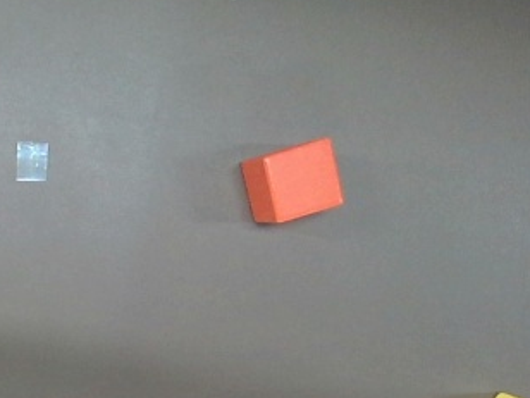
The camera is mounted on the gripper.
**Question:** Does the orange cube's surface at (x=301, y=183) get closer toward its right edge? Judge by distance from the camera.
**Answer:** No.

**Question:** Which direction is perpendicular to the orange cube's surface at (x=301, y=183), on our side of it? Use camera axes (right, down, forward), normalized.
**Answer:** x=0.36, y=0.00, z=-0.93

